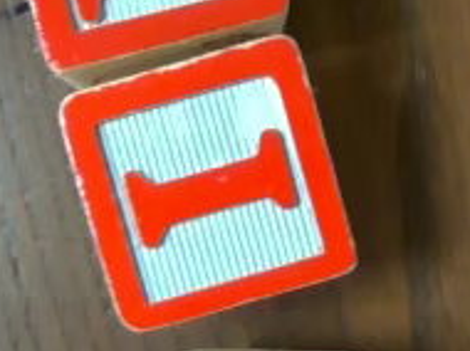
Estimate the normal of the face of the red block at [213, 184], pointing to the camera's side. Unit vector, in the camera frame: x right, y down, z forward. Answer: (-0.01, -0.04, -1.00)
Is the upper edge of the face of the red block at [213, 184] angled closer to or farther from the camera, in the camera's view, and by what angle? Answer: 2 degrees farther.
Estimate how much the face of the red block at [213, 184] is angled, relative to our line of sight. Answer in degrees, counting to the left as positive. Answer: 2
